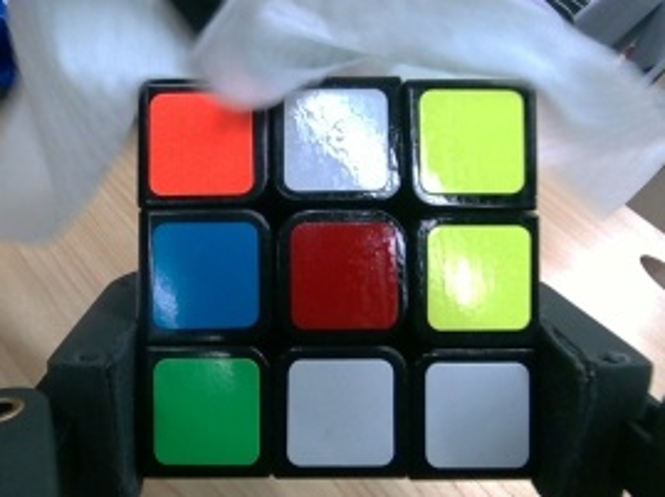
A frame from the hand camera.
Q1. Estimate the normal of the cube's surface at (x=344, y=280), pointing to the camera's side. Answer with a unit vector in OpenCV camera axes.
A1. (0.12, 0.00, -0.99)

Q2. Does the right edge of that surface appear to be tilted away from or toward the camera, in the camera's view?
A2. Away from the camera

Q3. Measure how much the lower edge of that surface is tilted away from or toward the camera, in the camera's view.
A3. 4 degrees away from the camera

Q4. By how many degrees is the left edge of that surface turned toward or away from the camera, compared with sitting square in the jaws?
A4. 1 degree toward the camera

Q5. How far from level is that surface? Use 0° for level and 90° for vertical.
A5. 53 degrees

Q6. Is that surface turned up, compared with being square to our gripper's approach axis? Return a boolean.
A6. True

